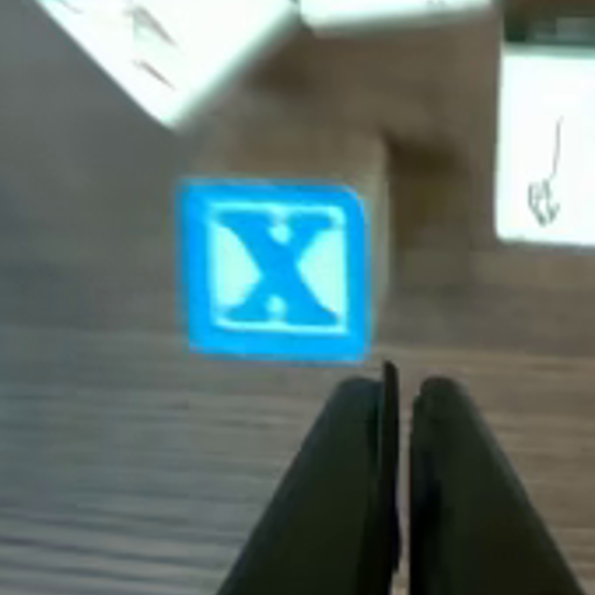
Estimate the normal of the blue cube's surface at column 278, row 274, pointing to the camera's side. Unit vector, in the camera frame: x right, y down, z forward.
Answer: [-0.24, 0.40, -0.88]
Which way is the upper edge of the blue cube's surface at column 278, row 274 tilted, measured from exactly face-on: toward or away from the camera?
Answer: toward the camera
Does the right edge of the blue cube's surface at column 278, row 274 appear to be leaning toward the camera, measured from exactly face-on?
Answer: yes
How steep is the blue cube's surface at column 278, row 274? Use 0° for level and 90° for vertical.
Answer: 3 deg
